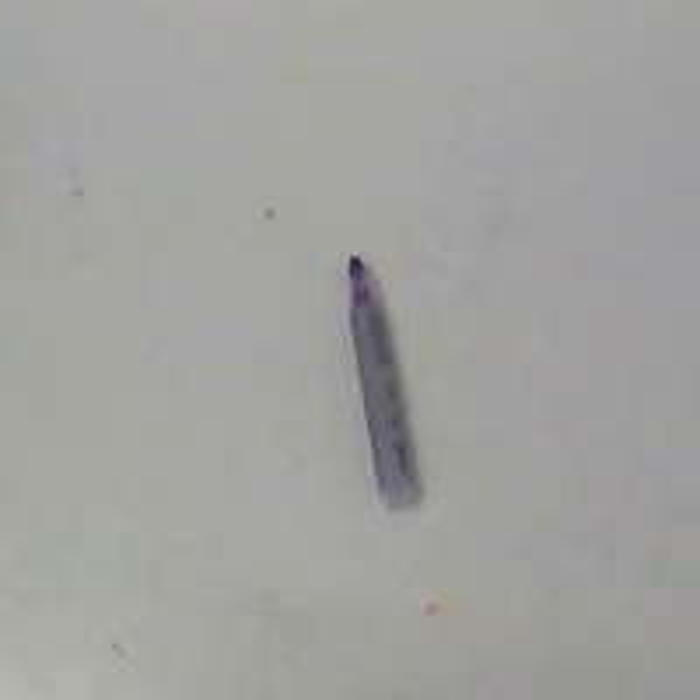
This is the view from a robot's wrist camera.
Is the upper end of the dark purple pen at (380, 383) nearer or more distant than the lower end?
more distant
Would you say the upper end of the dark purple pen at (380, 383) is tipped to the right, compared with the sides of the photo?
no
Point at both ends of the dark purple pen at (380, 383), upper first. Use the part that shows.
(357, 255) and (403, 509)
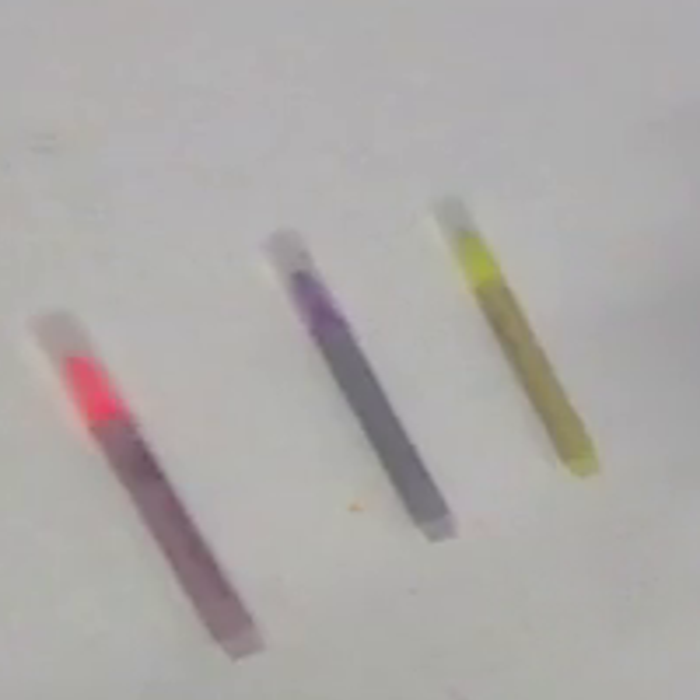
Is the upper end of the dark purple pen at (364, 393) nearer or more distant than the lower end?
more distant
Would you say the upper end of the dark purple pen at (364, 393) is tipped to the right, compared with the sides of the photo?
no
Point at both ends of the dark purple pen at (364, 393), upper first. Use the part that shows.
(277, 235) and (444, 538)
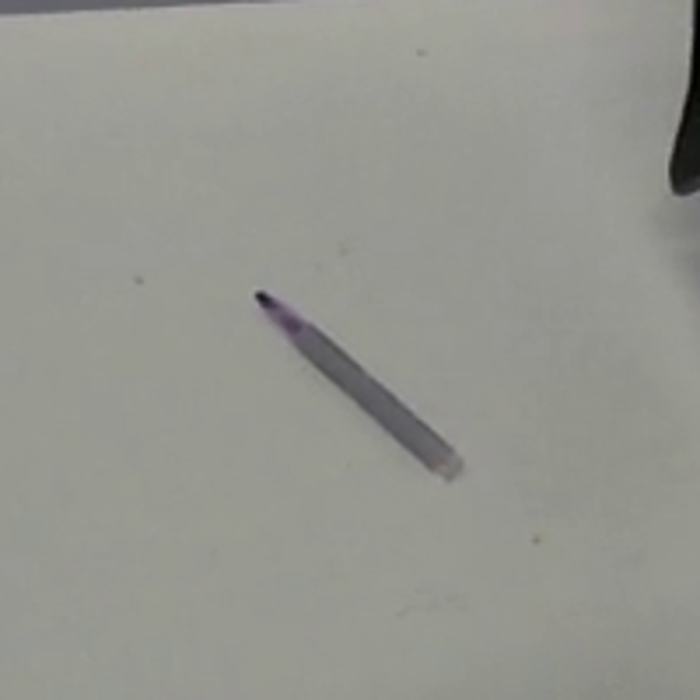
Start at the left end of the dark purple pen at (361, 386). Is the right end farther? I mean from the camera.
no
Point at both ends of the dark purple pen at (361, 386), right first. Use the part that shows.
(460, 474) and (256, 293)
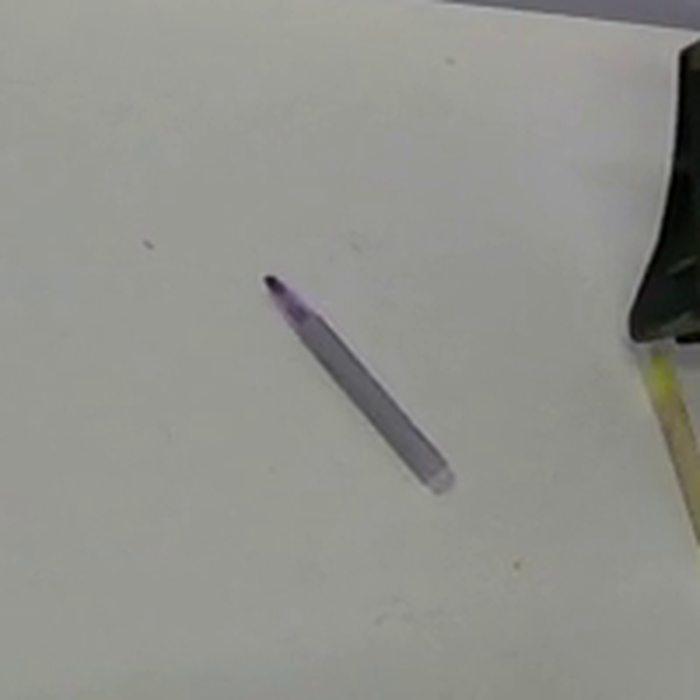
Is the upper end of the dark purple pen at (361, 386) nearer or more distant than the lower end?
more distant
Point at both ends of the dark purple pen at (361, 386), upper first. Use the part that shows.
(268, 277) and (449, 488)
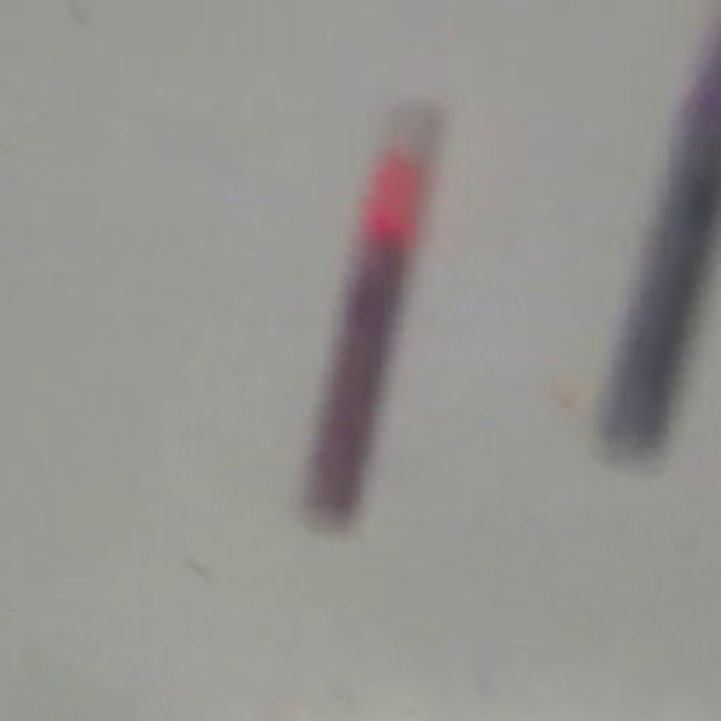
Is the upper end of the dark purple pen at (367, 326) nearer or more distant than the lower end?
more distant
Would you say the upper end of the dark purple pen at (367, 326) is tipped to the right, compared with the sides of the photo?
yes
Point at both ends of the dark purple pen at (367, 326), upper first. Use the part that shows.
(416, 105) and (323, 525)
